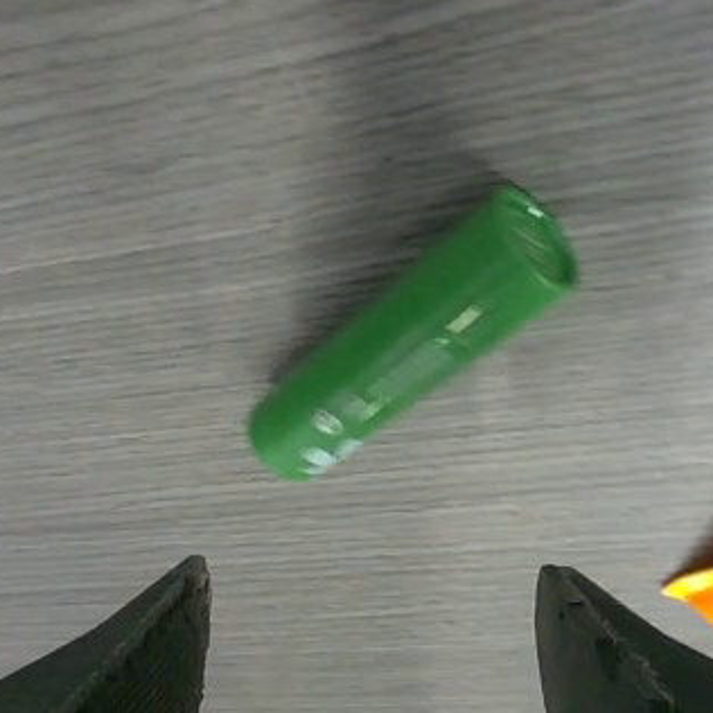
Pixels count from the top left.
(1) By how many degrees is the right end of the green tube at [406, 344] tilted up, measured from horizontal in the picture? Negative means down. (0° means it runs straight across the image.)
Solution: 38
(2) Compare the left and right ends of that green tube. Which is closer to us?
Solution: Right
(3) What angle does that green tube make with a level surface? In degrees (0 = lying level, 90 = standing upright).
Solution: 1°
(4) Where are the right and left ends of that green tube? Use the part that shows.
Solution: [557, 224] and [261, 459]
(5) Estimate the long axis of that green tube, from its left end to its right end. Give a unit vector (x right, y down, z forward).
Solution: [0.65, -0.53, -0.55]
